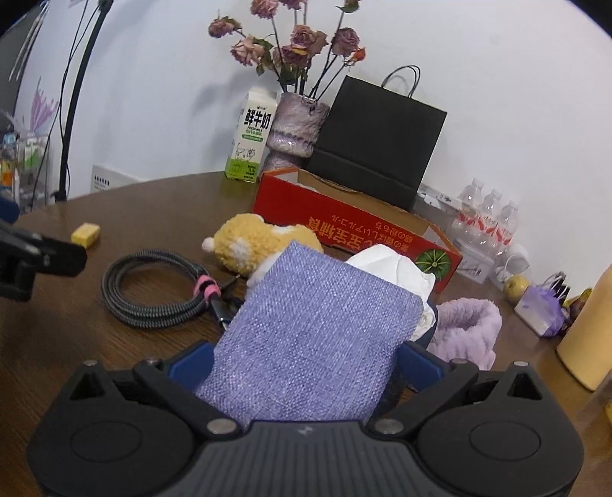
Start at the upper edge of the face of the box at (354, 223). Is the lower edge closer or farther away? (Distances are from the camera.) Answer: farther away
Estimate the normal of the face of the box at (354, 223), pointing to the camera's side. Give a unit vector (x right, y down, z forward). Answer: x=-0.21, y=0.35, z=-0.91
